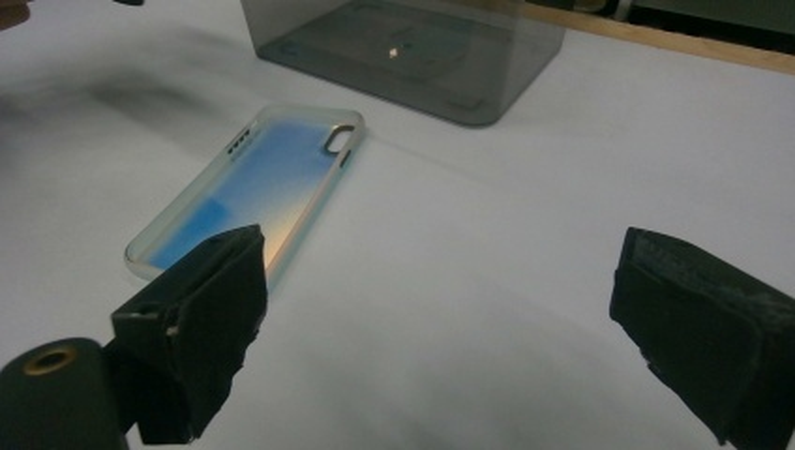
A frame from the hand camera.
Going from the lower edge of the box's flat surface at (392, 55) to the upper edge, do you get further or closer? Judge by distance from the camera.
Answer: Closer
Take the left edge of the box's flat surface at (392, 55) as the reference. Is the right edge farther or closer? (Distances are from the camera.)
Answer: Closer
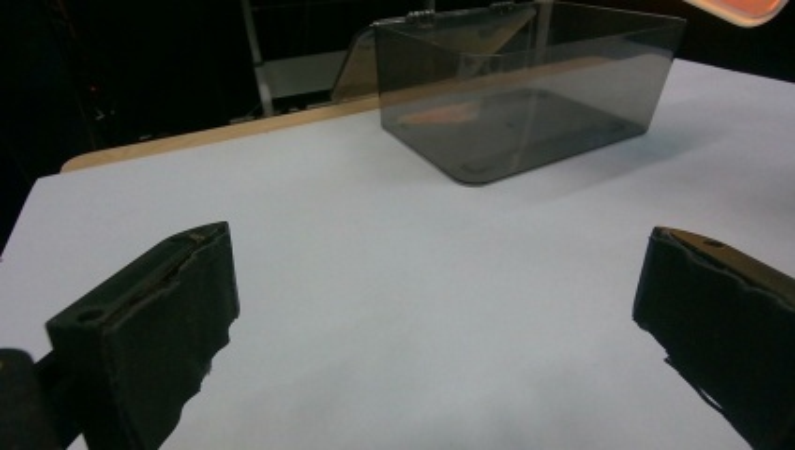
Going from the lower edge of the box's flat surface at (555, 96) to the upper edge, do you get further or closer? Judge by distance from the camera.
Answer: Closer
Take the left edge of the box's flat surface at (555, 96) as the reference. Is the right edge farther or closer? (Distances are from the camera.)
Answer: Farther
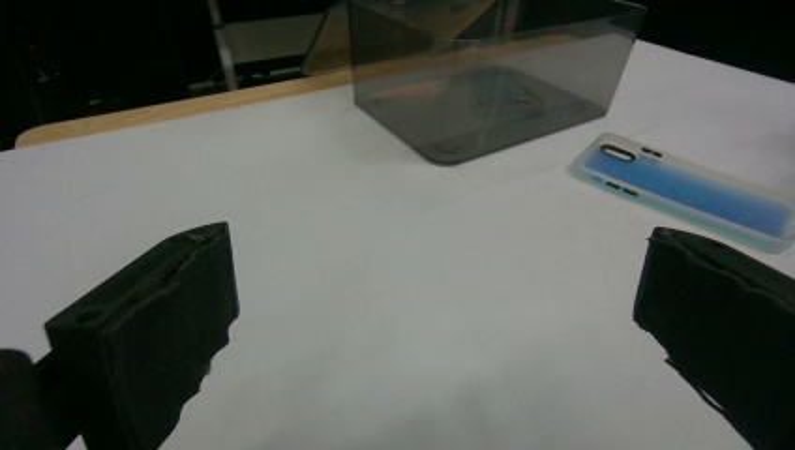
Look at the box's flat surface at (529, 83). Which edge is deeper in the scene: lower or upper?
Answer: Lower
